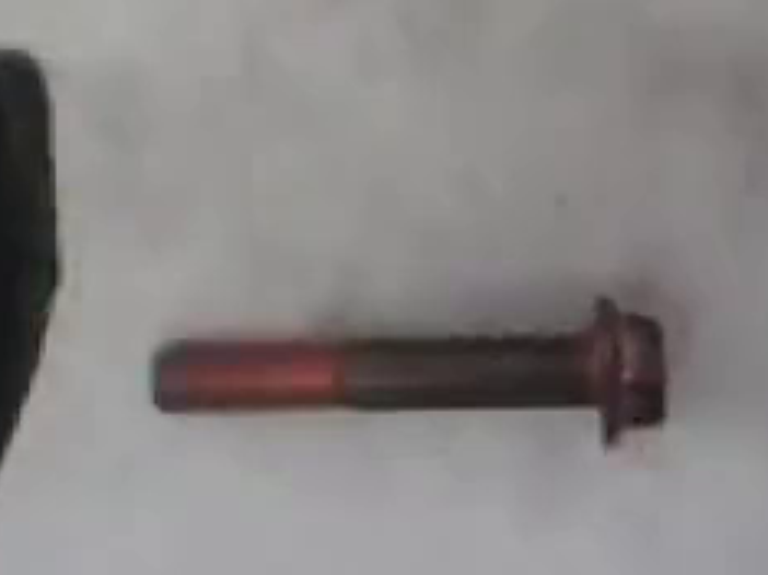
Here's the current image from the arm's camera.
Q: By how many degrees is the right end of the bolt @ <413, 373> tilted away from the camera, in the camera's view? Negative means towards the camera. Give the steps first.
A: Ends: right <667, 369>; left <153, 379>
Axis, left to right (right, down, forward): [1.00, 0.00, -0.03]
Result: -1
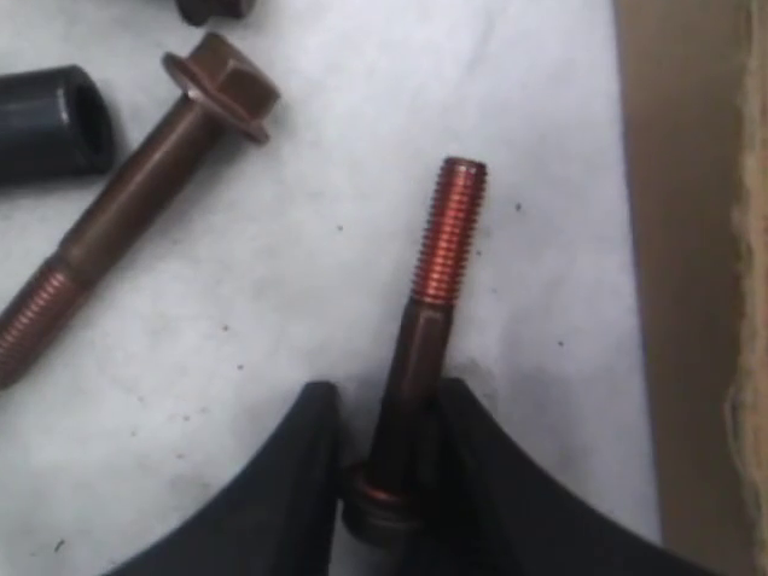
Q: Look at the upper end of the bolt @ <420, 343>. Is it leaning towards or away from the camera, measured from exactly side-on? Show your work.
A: Ends: upper <466, 159>; lower <371, 543>
Axis, lower to upper (right, down, forward): [0.23, -0.97, -0.12]
Result: Towards.
